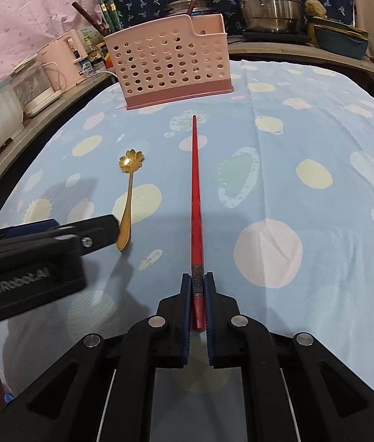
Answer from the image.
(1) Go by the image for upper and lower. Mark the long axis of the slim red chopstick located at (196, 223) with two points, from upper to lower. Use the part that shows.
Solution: (194, 115) and (199, 332)
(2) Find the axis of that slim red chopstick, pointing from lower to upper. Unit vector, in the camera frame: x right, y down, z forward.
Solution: (0.01, -0.80, 0.61)
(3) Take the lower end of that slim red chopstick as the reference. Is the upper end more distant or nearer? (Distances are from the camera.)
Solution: more distant
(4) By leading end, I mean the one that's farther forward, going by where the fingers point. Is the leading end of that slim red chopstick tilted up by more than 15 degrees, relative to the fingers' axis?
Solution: yes
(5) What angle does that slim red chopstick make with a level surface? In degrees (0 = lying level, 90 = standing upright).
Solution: 2 degrees
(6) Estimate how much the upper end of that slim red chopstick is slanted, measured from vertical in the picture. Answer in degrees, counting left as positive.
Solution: 1
